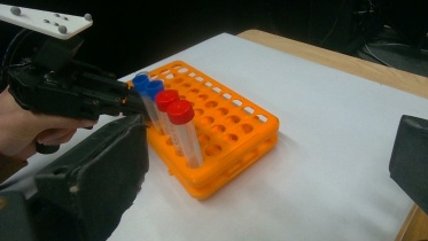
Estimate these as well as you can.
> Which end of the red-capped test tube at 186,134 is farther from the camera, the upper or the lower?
the lower end
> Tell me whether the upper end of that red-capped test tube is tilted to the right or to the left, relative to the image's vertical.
to the left
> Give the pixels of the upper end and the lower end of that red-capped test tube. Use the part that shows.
176,100 and 196,167
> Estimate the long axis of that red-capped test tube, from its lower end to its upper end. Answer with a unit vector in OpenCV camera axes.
[-0.13, -0.71, -0.69]
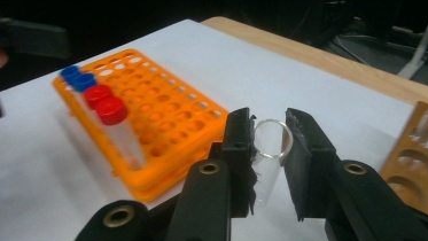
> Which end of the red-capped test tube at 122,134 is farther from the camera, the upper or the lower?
the lower end
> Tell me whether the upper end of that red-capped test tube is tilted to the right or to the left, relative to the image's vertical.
to the left
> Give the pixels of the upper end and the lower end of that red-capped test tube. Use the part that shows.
103,99 and 140,168
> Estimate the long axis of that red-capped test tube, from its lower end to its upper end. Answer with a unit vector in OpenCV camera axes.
[-0.07, -0.66, -0.74]
